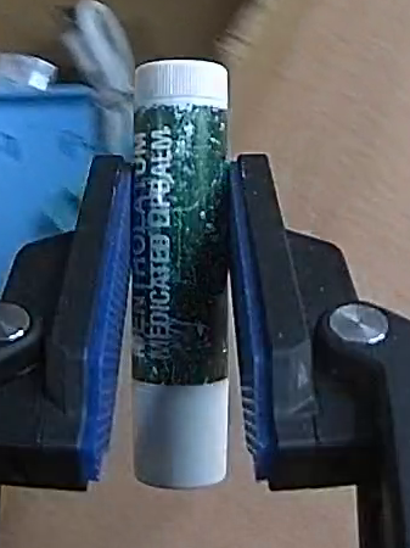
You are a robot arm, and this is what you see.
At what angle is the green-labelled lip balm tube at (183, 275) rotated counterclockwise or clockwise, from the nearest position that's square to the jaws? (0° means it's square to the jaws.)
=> 1 degree CCW
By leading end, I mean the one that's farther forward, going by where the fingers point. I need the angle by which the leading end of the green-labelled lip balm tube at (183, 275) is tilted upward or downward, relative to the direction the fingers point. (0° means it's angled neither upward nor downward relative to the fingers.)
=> 62 degrees up
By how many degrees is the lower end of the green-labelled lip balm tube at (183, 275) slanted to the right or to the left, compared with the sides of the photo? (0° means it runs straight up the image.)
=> 1 degree right
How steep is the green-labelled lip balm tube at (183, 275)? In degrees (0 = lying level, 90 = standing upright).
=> 22 degrees
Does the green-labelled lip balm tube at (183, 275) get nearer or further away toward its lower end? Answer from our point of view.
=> further away
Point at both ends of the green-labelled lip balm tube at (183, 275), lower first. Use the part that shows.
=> (185, 488) and (181, 60)
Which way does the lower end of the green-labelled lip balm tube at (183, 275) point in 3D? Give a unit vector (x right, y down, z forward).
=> x=0.01, y=0.99, z=0.15
